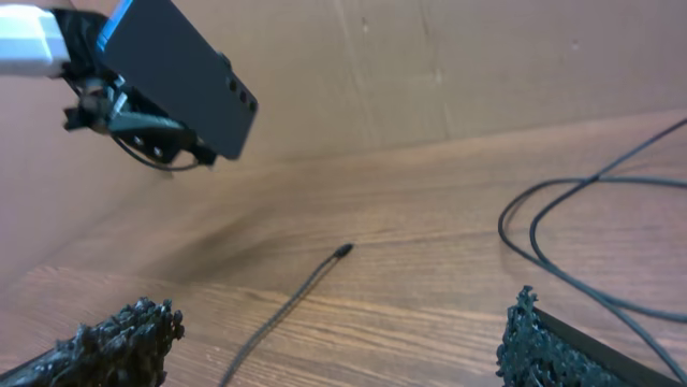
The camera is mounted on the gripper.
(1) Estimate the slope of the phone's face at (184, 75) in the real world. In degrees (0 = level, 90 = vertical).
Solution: 78°
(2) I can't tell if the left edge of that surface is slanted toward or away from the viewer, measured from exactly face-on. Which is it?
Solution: toward the viewer
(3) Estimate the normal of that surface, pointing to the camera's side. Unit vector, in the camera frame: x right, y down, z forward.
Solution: [0.91, 0.10, -0.41]
